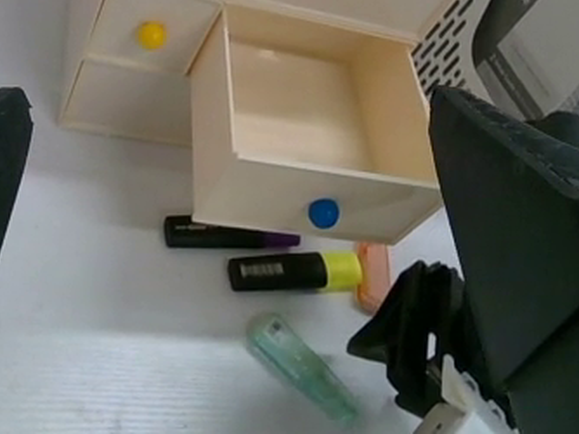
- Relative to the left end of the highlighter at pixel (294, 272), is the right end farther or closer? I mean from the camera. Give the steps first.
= Ends: right (361, 270); left (227, 273)
Axis, left to right (right, down, forward): [0.89, 0.00, 0.45]
Result: farther
